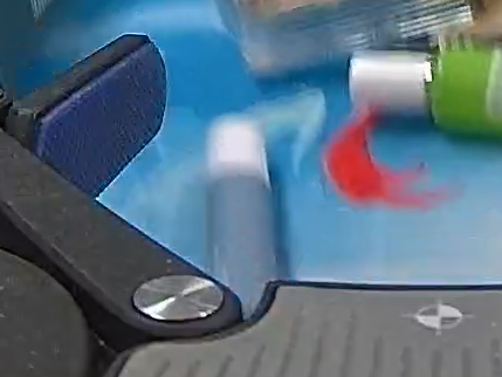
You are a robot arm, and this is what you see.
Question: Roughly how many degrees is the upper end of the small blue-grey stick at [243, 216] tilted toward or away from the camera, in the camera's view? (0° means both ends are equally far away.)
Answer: Away by 45 degrees

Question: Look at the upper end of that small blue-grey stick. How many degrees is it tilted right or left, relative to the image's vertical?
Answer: Left by 6 degrees

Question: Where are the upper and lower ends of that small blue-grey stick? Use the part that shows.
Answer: [232, 116] and [255, 315]

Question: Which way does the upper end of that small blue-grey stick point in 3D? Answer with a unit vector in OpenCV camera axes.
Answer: (-0.07, -0.68, 0.73)

